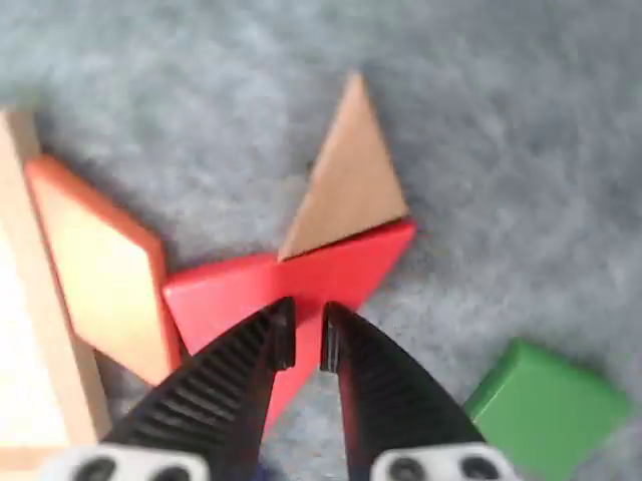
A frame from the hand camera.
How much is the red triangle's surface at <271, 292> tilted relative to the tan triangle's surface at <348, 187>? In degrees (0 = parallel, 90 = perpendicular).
1 deg

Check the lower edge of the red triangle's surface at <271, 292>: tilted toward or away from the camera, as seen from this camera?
away from the camera

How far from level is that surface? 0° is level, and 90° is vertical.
7 deg

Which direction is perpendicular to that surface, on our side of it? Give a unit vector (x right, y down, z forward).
[0.06, 0.49, -0.87]

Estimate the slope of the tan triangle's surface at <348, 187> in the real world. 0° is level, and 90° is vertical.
6 deg

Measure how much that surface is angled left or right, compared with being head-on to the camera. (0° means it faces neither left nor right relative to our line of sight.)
6 deg right

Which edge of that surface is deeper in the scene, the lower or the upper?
the lower edge

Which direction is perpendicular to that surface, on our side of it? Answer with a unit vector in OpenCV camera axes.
[0.04, 0.49, -0.87]

